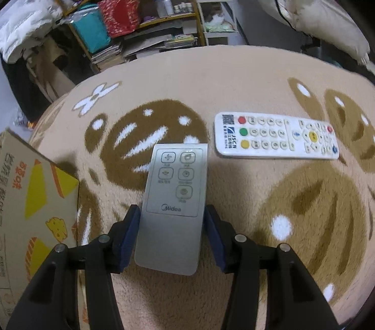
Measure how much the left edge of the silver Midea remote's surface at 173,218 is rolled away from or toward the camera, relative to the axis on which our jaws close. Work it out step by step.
Normal (right, down, forward): x=-0.14, y=-0.42, z=-0.90
Line between the fingertips: x=0.99, y=0.00, z=0.10
Result: Away from the camera by 13 degrees
